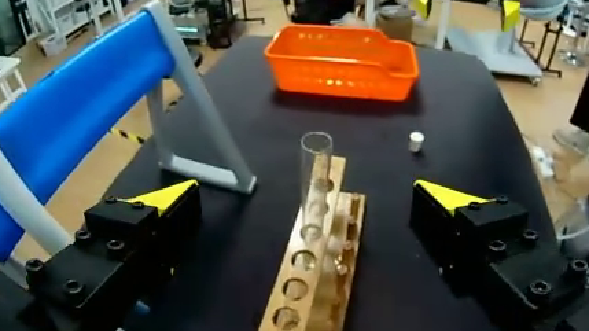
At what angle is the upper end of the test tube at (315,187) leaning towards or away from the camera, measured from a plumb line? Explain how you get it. Ends: upper (318,132); lower (312,242)
Axis, lower to upper (right, down, forward): (-0.02, -0.68, -0.74)
Up: (-0.07, -0.65, -0.76)
Result: 2° away
